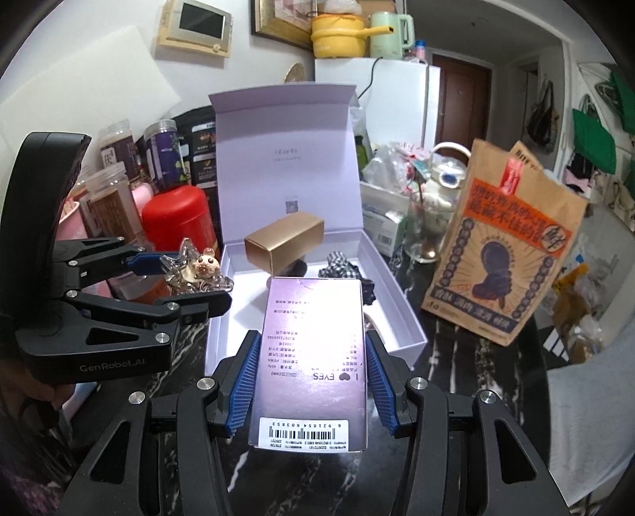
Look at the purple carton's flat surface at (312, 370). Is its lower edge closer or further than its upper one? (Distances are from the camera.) Closer
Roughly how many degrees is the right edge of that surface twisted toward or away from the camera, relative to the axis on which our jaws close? Toward by 2 deg
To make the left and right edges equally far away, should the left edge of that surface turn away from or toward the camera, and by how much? Turn it toward the camera by 2 deg
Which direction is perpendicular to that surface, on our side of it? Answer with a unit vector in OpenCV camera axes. (-0.01, -0.65, -0.76)
